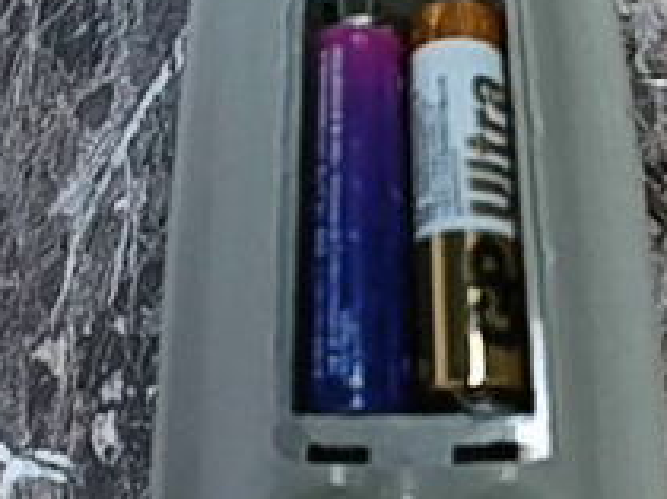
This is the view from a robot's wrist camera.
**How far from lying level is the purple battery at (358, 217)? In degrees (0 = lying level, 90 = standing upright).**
8 degrees

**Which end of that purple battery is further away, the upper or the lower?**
upper

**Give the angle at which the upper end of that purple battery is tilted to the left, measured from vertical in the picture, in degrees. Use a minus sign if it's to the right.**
0

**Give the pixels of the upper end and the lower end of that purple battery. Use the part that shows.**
(358, 23) and (359, 411)

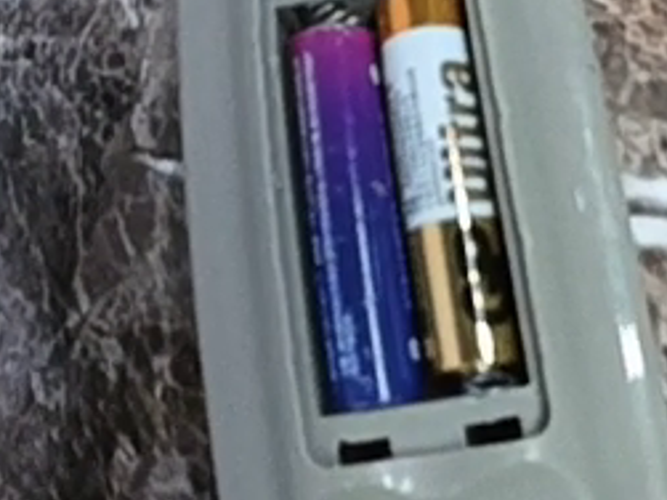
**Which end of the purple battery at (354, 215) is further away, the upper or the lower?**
upper

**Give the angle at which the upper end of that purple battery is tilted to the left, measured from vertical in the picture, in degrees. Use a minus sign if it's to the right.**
8

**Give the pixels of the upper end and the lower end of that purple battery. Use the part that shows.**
(330, 22) and (383, 407)

